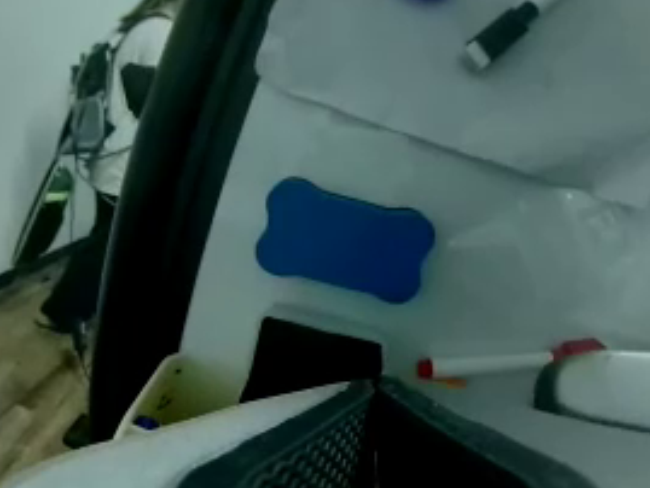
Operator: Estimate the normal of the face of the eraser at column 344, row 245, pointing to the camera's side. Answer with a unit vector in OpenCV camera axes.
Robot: [0.03, 0.21, -0.98]
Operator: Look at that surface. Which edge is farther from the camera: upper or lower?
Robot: The lower edge.
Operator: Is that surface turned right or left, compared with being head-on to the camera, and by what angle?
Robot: Right by 5°.
